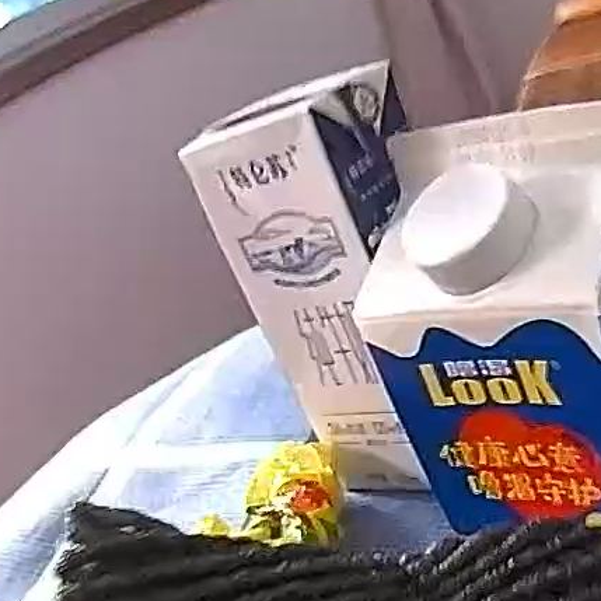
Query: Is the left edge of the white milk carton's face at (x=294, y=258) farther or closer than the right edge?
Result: Farther
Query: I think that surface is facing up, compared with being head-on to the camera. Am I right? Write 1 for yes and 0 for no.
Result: 0
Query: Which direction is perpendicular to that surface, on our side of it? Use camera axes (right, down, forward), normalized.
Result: [-0.58, 0.51, -0.64]
